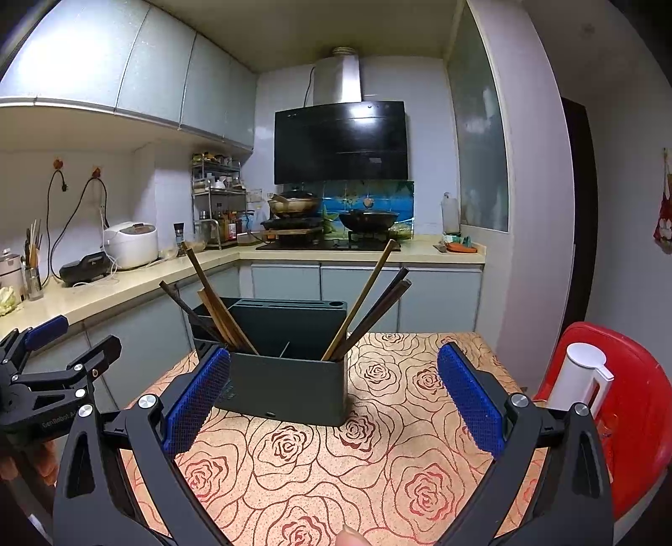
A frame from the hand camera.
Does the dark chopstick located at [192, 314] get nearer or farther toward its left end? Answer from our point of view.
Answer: nearer
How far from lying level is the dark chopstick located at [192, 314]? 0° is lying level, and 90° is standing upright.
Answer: 54 deg
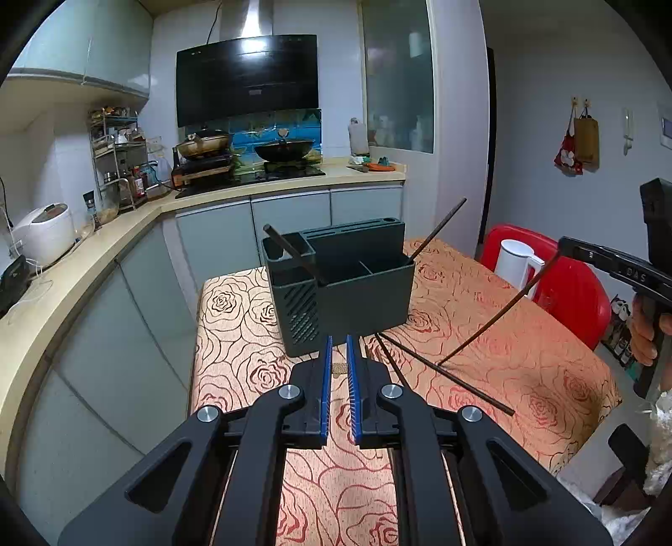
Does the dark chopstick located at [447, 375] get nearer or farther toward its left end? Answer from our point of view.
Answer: farther
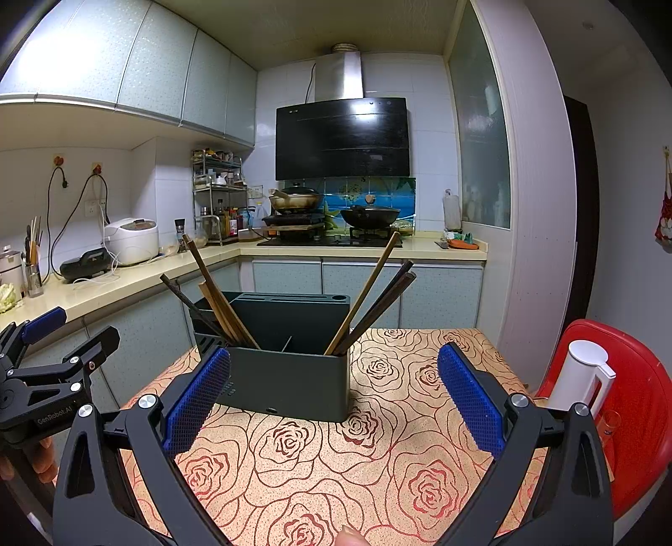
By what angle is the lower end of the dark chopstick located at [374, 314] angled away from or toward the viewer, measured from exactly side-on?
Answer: away by 33 deg
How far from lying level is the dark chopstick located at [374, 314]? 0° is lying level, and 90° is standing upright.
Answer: 53 deg
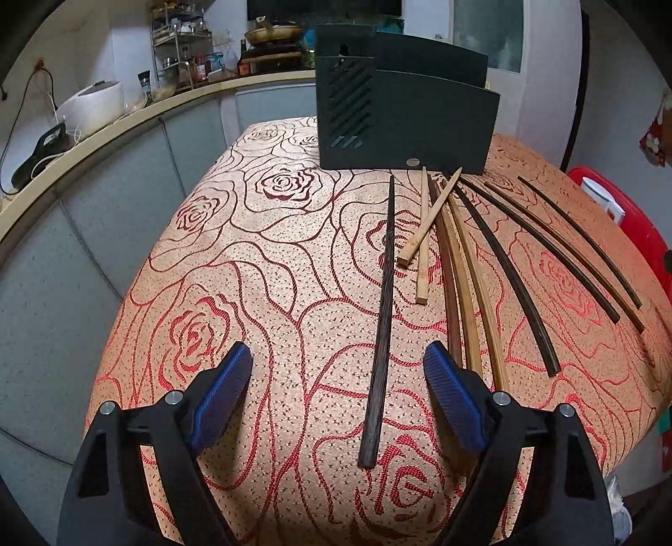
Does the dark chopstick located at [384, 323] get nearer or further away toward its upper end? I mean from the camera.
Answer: further away
